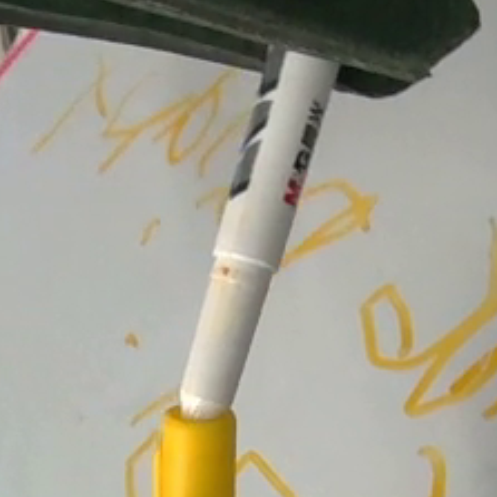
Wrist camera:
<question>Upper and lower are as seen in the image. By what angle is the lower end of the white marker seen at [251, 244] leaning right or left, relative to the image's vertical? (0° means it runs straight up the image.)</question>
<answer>Left by 16 degrees.</answer>
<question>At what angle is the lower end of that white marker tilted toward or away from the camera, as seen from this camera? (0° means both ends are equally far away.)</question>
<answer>Toward by 9 degrees.</answer>
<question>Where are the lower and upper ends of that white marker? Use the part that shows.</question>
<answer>[201, 421] and [304, 53]</answer>
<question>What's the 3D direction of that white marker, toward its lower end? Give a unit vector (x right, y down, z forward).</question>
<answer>[-0.27, 0.95, -0.14]</answer>
